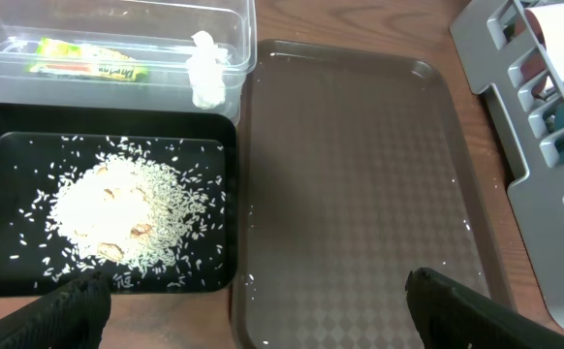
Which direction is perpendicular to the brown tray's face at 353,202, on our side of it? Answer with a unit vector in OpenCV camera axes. x=0.21, y=-0.42, z=-0.88
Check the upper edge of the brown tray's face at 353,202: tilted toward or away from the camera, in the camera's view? Away
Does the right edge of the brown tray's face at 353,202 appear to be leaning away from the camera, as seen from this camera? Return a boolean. True
